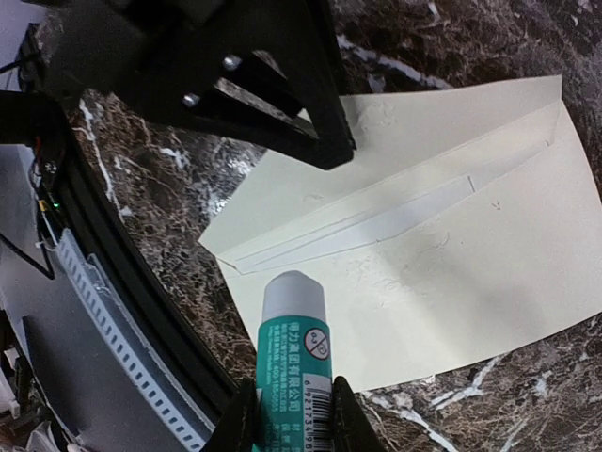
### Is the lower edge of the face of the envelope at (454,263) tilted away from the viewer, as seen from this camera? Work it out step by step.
Normal (right, down, forward): [-0.37, 0.14, -0.92]
Result: Yes.

